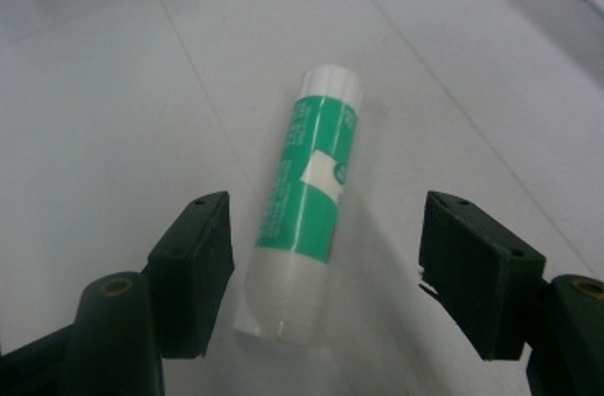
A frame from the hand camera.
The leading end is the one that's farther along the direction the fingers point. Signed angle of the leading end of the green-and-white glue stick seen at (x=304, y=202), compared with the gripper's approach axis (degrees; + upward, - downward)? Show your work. Ends: upper (x=337, y=66); lower (x=272, y=339)
Axis, lower to upper (right, down, forward): x=0.22, y=-0.92, z=0.33
Fingers: x=-0.02, y=-0.30, z=0.96
Result: 53
